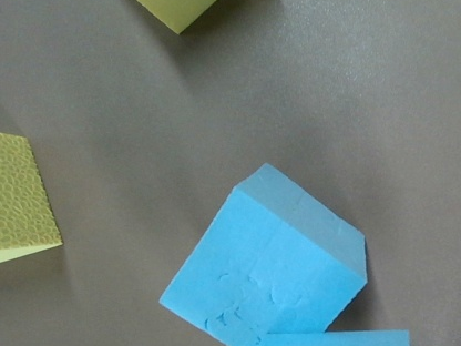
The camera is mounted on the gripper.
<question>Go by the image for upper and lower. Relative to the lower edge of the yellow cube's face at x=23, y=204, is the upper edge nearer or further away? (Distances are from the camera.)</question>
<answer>further away</answer>
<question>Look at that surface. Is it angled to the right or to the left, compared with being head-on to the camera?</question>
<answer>right</answer>
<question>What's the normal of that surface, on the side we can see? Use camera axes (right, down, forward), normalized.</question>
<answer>(0.90, -0.29, -0.32)</answer>
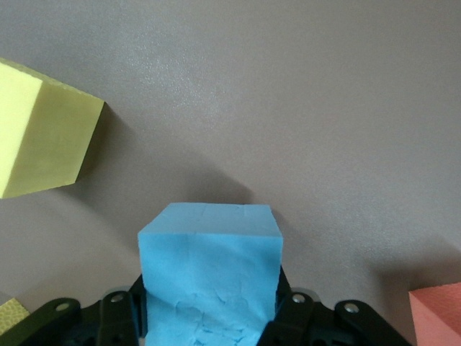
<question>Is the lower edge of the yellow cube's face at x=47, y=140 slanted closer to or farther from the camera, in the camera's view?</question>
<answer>farther</answer>
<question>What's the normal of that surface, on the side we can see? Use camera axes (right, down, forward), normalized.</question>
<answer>(0.92, 0.40, -0.03)</answer>
